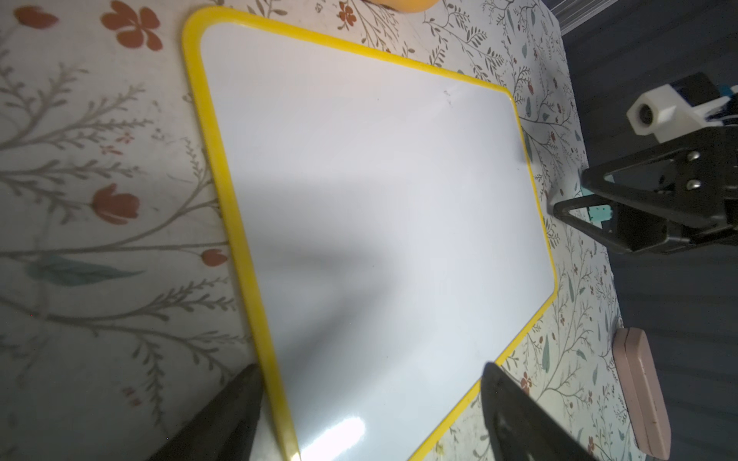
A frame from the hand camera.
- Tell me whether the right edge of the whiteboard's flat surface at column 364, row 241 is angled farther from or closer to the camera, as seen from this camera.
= farther
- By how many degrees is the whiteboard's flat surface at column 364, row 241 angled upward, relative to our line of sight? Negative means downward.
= 7
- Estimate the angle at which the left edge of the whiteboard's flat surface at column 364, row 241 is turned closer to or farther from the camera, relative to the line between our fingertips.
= 36 deg closer
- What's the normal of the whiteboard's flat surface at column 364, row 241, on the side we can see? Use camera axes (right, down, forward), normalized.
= [0.59, -0.14, -0.80]
